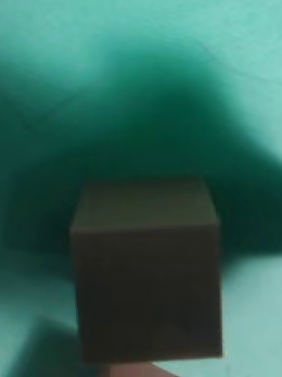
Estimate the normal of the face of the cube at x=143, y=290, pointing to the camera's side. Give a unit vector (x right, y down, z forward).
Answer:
(-0.02, 0.30, -0.95)
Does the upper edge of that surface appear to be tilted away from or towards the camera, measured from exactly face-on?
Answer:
towards
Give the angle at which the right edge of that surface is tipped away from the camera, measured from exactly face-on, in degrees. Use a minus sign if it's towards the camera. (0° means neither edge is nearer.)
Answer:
-1
